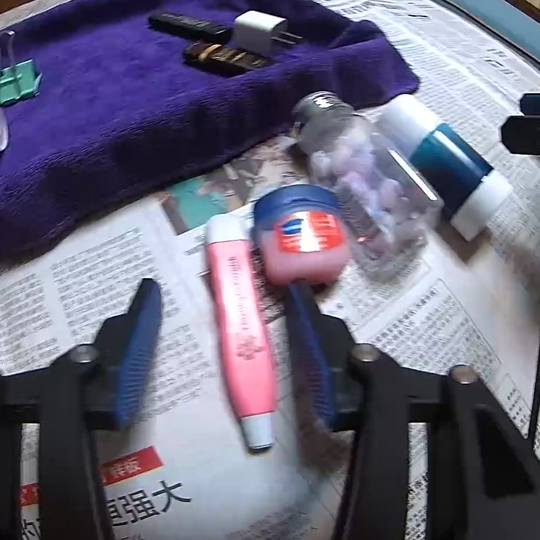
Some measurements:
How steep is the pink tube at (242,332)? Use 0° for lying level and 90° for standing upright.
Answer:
1°
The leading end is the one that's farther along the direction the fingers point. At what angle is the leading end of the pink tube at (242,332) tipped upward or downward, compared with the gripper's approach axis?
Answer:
38° up
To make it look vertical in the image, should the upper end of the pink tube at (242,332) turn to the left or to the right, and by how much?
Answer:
turn it 10° right
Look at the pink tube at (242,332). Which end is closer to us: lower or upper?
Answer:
lower
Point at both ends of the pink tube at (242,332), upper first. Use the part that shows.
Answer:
(222,214) and (261,449)
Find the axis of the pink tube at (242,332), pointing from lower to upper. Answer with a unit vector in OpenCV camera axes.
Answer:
x=-0.20, y=-0.90, z=0.39
